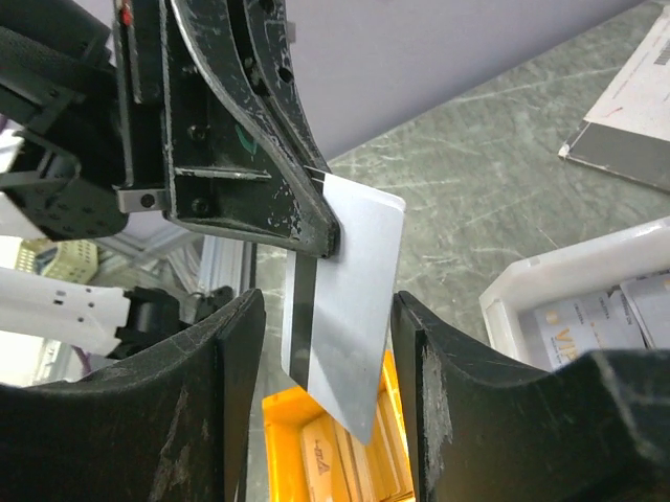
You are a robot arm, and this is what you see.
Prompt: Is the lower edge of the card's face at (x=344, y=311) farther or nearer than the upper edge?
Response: Farther.

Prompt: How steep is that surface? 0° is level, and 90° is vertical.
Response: 38°.

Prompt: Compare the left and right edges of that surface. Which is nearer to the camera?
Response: Right.

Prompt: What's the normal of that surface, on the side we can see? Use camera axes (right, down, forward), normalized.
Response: [-0.78, 0.17, -0.60]

